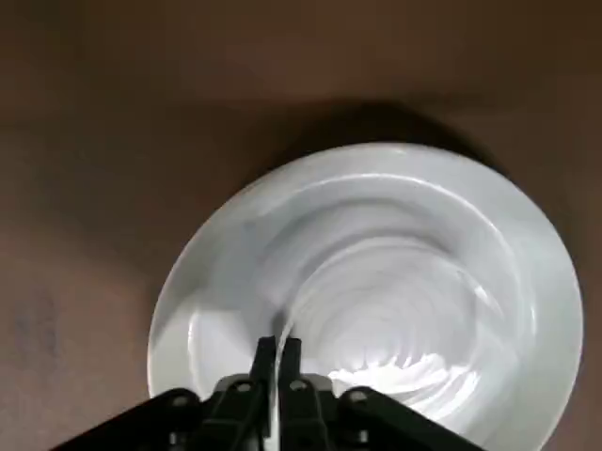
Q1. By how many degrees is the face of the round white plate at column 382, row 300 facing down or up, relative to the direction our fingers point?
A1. 5 degrees down

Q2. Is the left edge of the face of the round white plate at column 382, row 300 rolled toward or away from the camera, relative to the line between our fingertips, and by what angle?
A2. 5 degrees toward

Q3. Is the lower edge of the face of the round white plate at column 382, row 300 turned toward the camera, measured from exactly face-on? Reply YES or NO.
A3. NO

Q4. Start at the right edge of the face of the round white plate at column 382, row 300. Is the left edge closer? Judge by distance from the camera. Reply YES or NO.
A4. YES

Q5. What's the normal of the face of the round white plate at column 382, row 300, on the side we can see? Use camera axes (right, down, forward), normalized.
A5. x=0.09, y=0.20, z=-0.98

